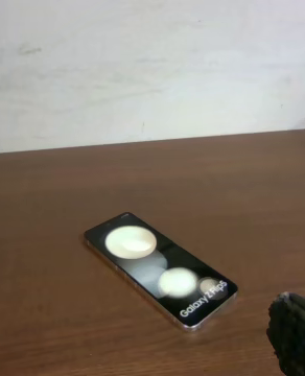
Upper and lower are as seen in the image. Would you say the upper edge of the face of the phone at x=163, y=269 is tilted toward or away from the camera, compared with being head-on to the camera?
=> away
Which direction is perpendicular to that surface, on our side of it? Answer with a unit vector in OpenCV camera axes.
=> (0.03, -0.86, -0.51)
